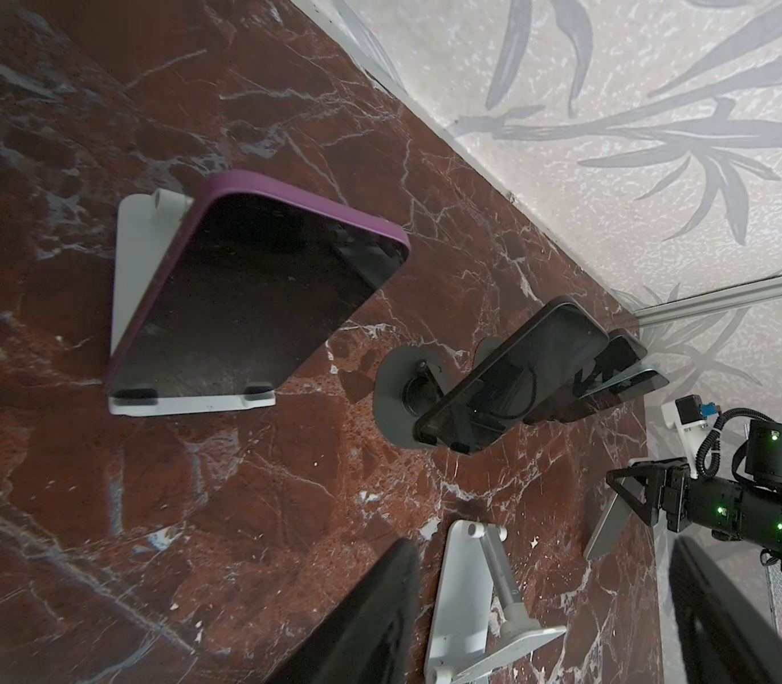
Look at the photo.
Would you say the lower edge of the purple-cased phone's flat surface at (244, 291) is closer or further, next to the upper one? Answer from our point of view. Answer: Further
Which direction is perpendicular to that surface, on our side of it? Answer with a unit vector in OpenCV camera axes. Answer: (0.22, 0.89, -0.41)
